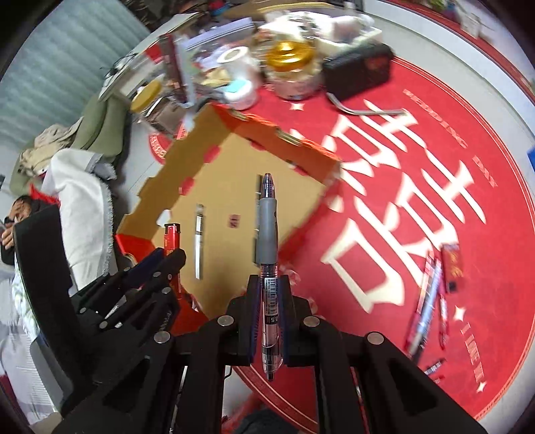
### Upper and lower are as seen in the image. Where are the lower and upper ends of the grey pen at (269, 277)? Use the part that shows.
(273, 381) and (265, 173)

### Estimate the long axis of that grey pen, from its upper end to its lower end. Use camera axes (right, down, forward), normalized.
(0.03, 0.97, -0.24)

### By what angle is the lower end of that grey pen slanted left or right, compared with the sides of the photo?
2 degrees right

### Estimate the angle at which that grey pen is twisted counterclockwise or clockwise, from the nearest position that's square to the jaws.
2 degrees counterclockwise

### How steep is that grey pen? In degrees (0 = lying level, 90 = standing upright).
3 degrees

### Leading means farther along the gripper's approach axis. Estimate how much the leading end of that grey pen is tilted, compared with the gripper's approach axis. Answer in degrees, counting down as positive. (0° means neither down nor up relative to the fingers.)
-64

